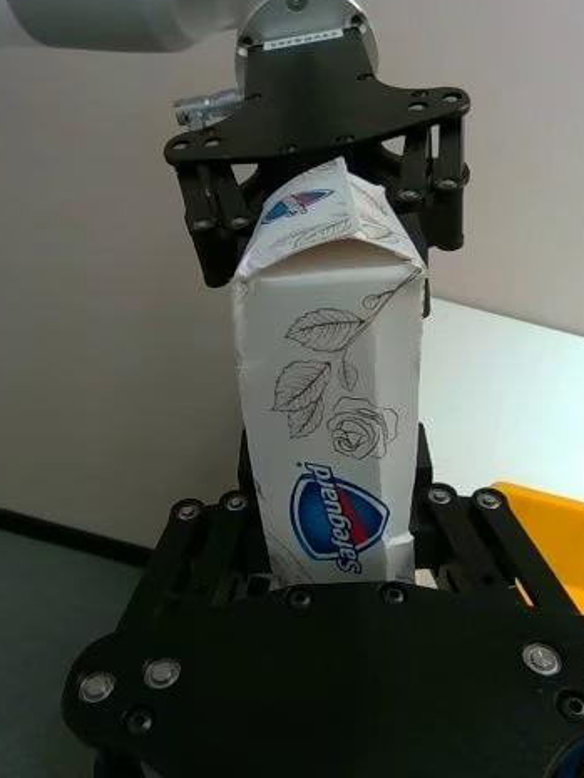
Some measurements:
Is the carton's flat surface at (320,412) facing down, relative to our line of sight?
Yep.
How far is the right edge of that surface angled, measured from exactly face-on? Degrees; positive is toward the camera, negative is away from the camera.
8
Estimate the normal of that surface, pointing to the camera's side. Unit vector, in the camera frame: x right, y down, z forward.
[-0.16, 0.47, -0.87]
